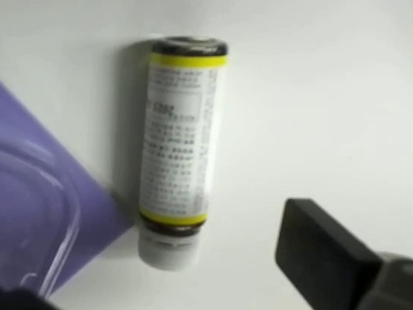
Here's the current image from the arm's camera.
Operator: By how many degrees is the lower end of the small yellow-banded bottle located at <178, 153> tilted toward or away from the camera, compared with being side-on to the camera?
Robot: 19° away from the camera.
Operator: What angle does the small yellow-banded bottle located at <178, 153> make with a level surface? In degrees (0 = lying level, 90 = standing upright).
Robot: 1°.
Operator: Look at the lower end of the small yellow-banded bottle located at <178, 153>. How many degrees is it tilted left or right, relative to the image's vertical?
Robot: 5° left.
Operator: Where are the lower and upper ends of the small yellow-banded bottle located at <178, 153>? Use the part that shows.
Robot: <168, 269> and <187, 36>
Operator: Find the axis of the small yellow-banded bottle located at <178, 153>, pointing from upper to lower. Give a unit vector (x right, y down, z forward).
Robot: [-0.09, 0.94, 0.31]
